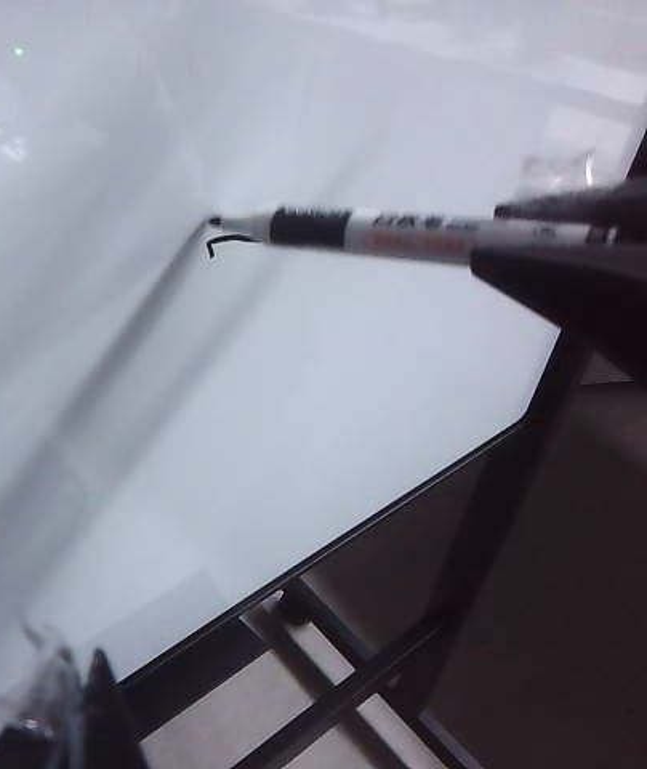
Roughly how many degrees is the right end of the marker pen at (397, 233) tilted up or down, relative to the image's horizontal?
Down by 2°.
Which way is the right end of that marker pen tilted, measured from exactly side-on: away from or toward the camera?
Toward the camera.
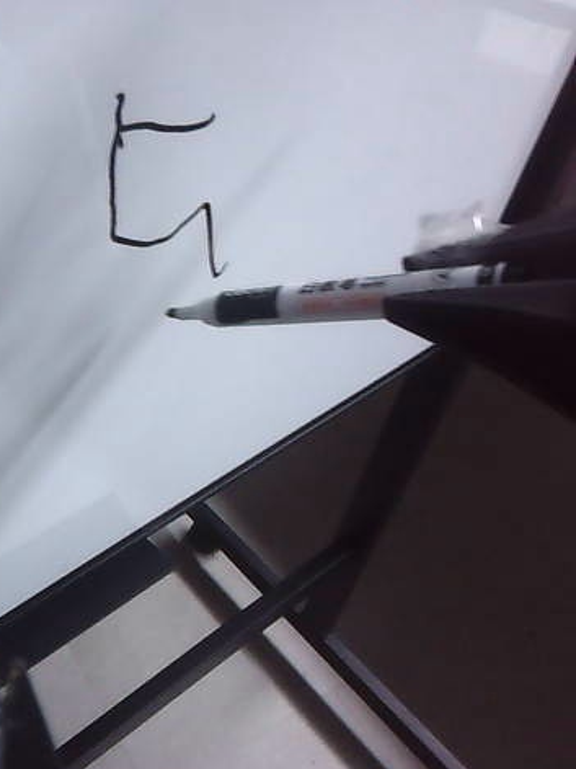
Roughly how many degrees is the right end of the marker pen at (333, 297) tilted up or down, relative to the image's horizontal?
Up by 8°.
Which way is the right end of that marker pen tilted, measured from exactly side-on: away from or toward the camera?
Toward the camera.
